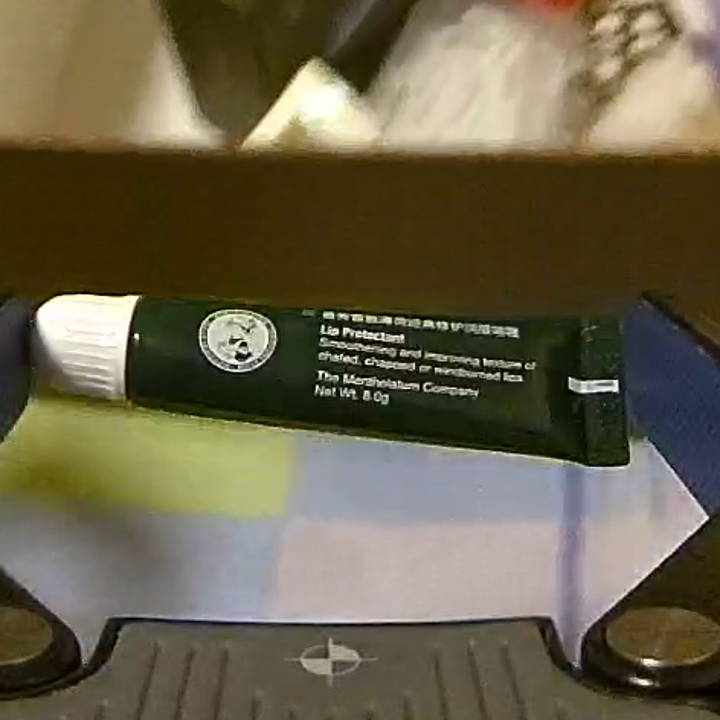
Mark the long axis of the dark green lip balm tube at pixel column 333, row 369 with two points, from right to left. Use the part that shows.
column 633, row 393 and column 34, row 330

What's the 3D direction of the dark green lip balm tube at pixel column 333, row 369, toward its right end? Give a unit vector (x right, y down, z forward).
x=0.99, y=0.10, z=0.00

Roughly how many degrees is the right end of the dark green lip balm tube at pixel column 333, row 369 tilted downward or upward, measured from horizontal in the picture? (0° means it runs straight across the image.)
6° downward

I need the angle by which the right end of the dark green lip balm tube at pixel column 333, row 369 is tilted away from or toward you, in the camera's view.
1° toward me

